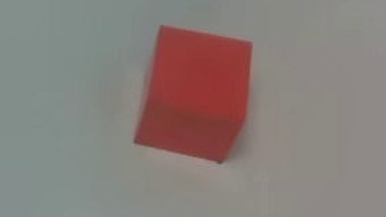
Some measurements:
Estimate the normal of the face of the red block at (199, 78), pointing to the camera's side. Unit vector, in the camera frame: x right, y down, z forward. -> x=0.18, y=-0.50, z=-0.85
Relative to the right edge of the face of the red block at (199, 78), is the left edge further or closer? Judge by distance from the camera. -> closer
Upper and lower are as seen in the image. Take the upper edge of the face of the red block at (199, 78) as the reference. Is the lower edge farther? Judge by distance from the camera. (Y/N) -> N
